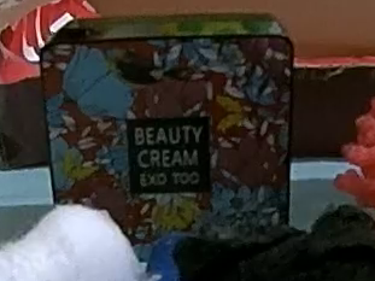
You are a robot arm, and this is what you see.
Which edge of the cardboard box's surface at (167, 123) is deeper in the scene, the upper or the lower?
lower
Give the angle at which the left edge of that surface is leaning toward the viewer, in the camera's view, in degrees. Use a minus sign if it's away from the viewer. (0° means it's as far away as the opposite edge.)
-2
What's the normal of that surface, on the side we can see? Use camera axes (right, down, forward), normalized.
(-0.01, 0.31, -0.95)
